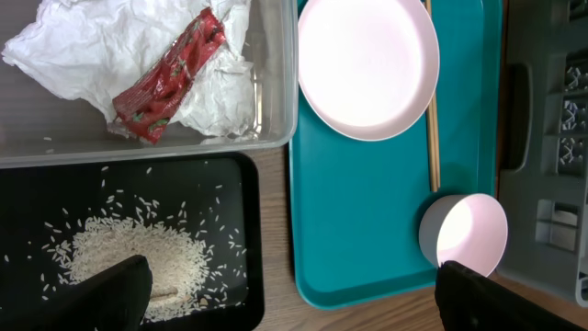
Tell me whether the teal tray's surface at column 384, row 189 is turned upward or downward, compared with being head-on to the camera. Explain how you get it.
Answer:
Normal (right, down, forward): [0.31, 0.09, -0.95]
Result: Down
